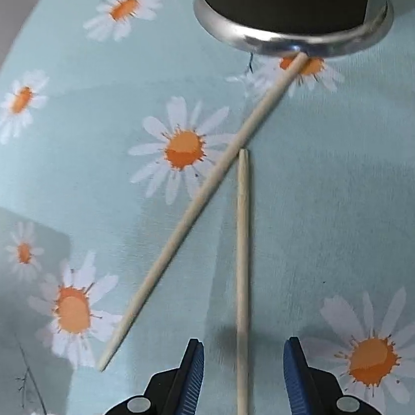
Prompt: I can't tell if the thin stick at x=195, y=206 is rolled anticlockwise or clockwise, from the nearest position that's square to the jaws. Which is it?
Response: Clockwise.

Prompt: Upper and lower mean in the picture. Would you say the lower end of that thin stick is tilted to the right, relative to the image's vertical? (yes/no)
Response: No.

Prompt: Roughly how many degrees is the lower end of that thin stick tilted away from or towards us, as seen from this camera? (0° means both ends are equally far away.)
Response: 2° away from us.

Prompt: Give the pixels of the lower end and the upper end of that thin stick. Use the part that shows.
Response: x=101, y=371 and x=305, y=54

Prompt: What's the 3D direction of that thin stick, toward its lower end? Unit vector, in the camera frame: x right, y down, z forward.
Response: [-0.54, 0.84, 0.00]

